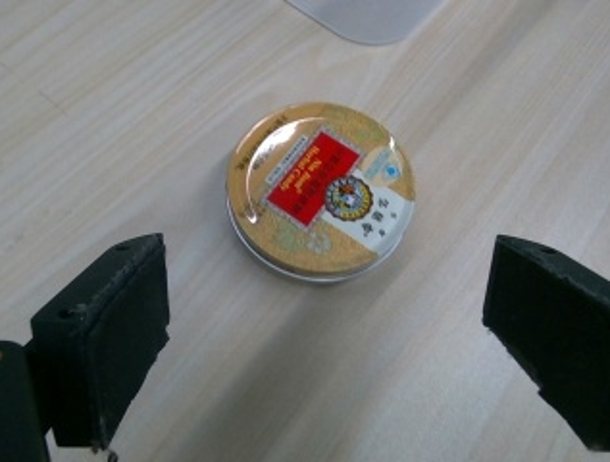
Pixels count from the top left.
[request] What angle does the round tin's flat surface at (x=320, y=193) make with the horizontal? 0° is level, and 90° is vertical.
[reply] 0 degrees
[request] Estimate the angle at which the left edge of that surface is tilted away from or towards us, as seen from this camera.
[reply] towards by 8 degrees
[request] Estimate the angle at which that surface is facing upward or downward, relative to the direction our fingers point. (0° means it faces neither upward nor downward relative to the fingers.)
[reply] up by 38 degrees
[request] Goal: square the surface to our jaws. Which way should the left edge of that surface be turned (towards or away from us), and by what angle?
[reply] turn it away from us by 3 degrees
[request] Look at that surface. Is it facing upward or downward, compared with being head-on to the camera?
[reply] up
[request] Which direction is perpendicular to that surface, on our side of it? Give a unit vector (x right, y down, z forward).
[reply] x=0.09, y=-0.35, z=-0.93
